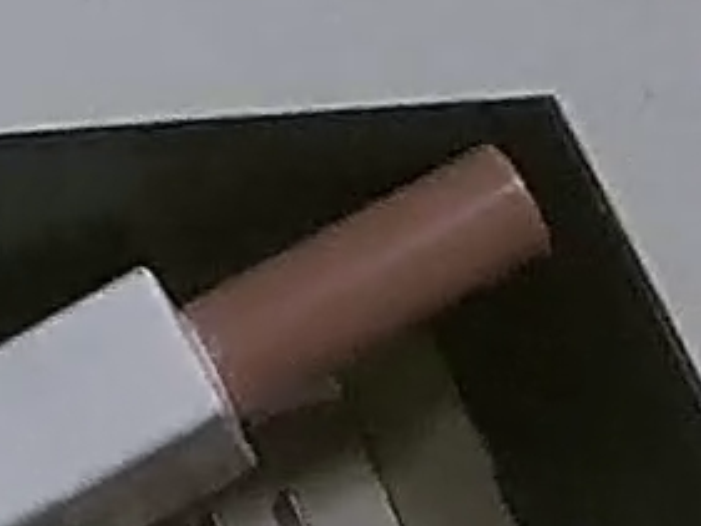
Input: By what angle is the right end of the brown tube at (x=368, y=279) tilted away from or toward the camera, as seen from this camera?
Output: 7 deg away
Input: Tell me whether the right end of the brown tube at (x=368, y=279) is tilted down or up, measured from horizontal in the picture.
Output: up
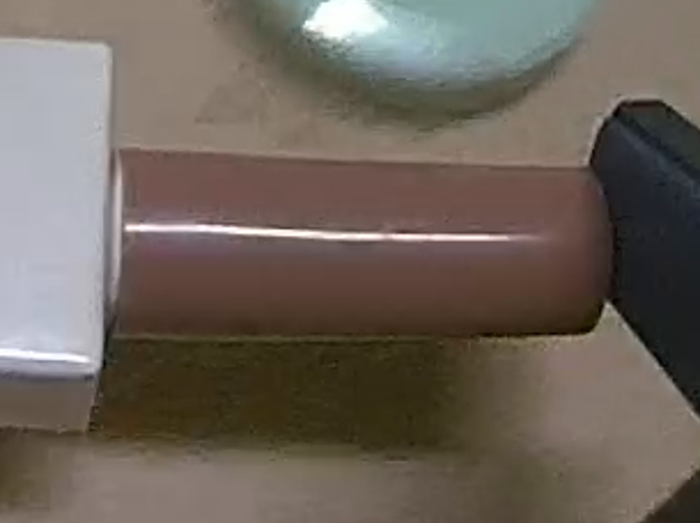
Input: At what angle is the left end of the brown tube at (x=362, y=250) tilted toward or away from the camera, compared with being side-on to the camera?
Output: 10 deg toward
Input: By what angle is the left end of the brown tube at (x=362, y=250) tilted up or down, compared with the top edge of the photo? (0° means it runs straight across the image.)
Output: 2 deg up
